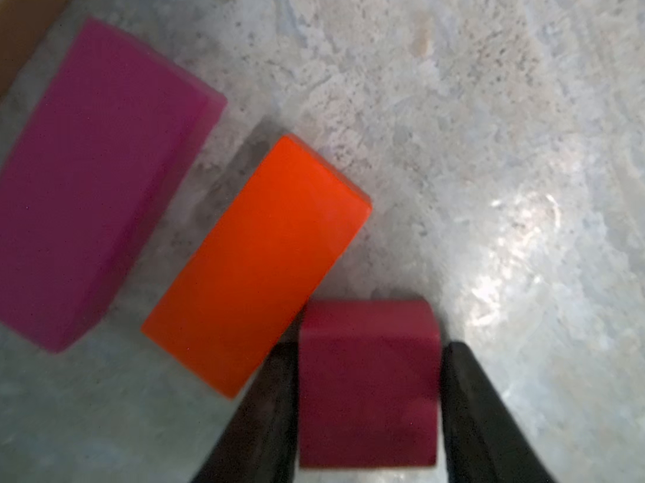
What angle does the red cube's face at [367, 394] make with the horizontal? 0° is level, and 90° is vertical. 3°
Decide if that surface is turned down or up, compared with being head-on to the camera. down
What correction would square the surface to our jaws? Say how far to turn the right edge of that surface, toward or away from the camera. turn it toward the camera by 3°
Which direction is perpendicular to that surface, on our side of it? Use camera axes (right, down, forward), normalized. (-0.06, 0.24, -0.97)
